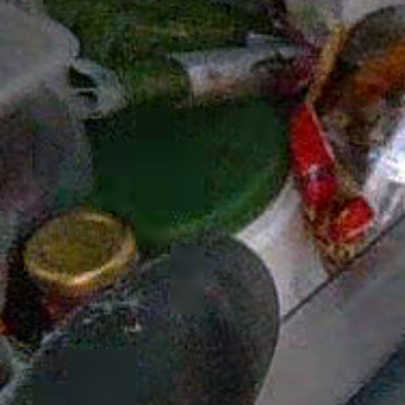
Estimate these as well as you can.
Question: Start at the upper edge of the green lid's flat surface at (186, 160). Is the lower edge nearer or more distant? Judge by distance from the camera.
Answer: Nearer

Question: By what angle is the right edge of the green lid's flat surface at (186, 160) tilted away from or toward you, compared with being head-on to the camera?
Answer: 1 deg toward

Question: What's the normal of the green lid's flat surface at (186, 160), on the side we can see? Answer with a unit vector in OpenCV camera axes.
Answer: [0.00, -0.57, -0.82]

